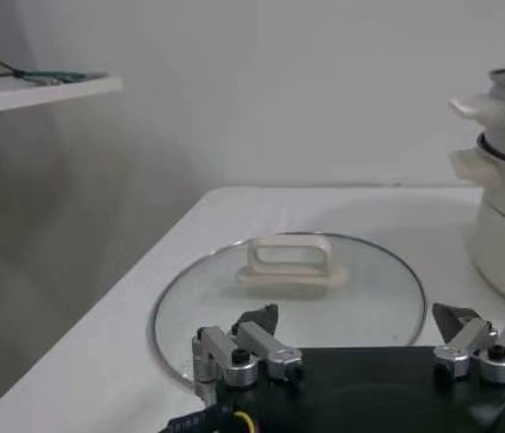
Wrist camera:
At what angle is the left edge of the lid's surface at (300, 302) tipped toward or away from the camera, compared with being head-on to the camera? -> Away from the camera by 6 deg.
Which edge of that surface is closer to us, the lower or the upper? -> The lower edge.
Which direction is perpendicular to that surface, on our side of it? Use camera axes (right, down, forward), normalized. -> x=-0.11, y=-0.91, z=-0.41
